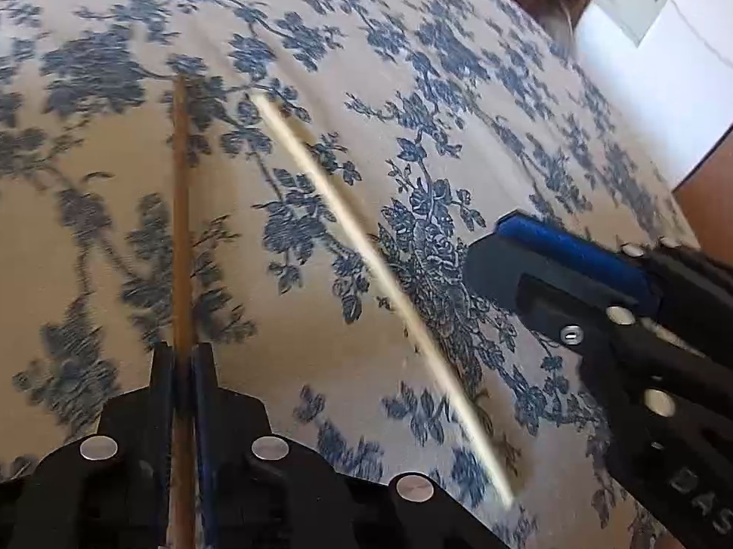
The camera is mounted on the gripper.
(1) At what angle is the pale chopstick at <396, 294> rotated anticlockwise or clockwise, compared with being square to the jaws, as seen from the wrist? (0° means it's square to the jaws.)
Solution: Anticlockwise by 33°
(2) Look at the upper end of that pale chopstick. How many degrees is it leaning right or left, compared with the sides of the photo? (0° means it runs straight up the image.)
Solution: Left by 32°
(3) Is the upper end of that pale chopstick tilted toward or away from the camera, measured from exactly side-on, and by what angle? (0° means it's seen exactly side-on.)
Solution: Away by 9°
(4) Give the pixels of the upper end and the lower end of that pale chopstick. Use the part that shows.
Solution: <253, 93> and <511, 507>
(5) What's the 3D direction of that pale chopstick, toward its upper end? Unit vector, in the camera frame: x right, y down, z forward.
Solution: (-0.54, -0.82, 0.19)
